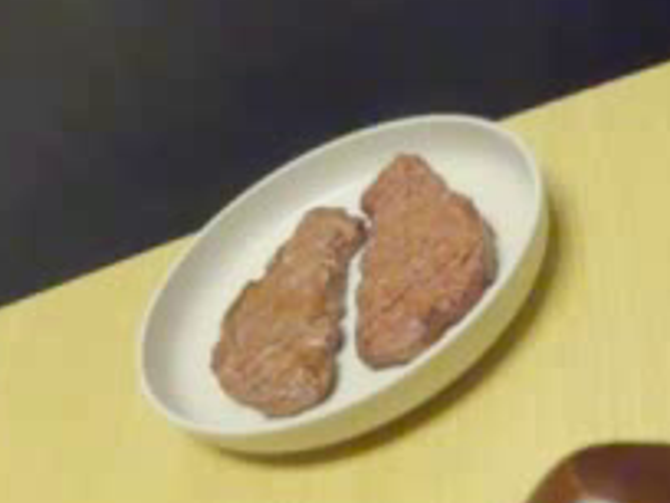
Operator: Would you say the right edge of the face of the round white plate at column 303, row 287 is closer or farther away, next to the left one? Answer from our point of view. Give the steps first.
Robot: Normal (right, down, forward): (-0.53, -0.66, -0.54)
Result: closer
